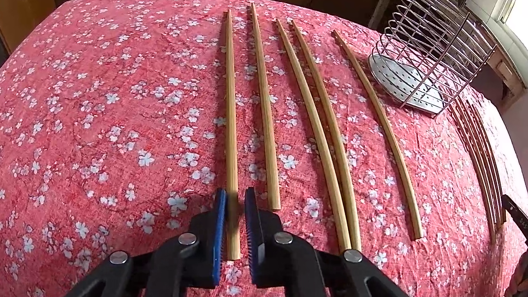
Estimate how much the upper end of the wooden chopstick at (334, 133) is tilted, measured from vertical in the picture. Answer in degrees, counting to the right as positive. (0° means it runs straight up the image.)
-15
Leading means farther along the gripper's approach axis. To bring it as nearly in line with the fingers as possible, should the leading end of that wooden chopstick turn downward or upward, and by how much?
Turn it down by 43 deg
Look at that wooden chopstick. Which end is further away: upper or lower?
Upper
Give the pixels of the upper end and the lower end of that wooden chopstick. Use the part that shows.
(293, 20) and (357, 251)
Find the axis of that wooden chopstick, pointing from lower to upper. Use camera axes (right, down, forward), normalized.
x=-0.07, y=-0.87, z=0.49
